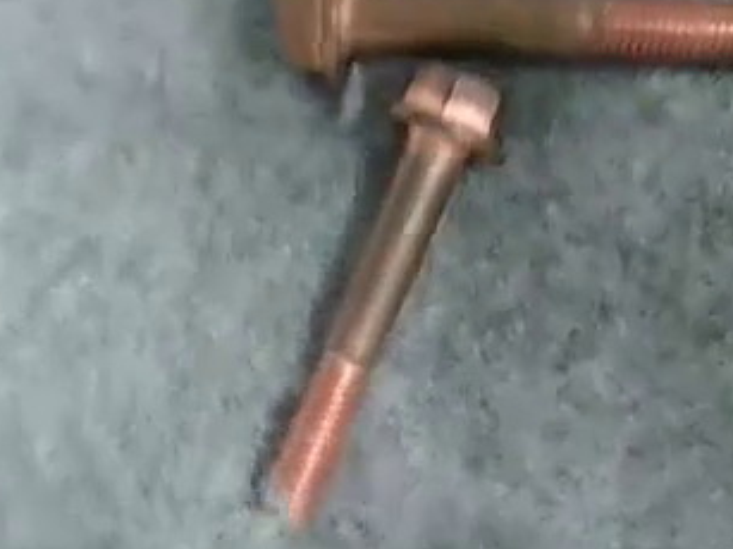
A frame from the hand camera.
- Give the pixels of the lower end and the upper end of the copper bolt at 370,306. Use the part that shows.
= 280,521 and 467,72
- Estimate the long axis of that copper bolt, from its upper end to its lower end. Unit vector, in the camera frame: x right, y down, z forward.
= x=-0.39, y=0.92, z=0.04
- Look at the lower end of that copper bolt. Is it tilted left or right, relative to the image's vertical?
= Left.
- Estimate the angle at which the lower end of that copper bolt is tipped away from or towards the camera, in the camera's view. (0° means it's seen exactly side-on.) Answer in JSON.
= {"direction": "away", "degrees": 4}
